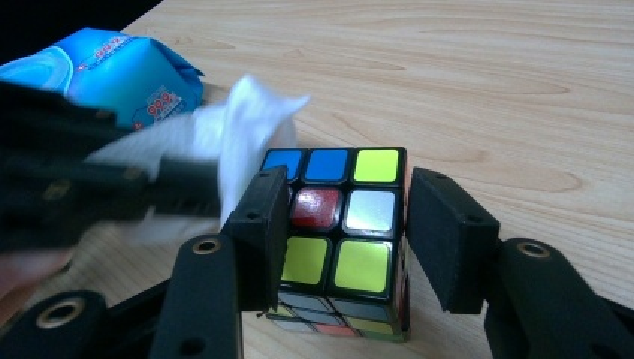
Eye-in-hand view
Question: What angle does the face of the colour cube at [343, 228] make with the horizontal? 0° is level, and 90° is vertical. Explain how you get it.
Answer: Normal (right, down, forward): x=-0.25, y=-0.47, z=-0.85
Up: x=-0.26, y=-0.60, z=-0.76
Result: 9 degrees.

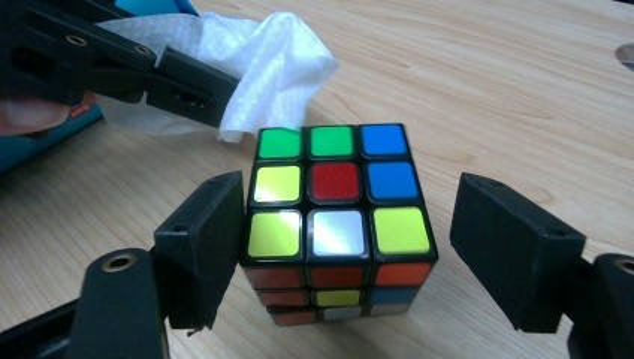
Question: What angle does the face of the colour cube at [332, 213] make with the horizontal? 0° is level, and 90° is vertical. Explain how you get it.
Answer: Normal (right, down, forward): x=-0.04, y=-0.57, z=-0.82
Up: x=-0.04, y=-0.61, z=-0.79
Result: 3 degrees.

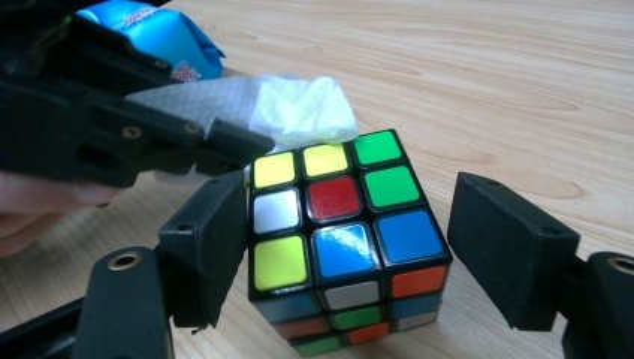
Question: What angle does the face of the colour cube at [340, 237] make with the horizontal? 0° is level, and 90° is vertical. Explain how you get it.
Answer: Normal (right, down, forward): x=-0.15, y=-0.60, z=-0.79
Up: x=-0.18, y=-0.66, z=-0.73
Result: 5 degrees.

